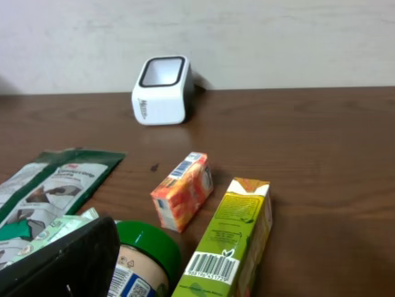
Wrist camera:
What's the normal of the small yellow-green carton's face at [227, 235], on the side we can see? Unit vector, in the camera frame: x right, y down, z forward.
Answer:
(-0.17, -0.82, -0.54)
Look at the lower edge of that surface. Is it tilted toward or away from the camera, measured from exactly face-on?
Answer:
Toward
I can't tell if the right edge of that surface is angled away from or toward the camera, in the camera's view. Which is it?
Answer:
Toward
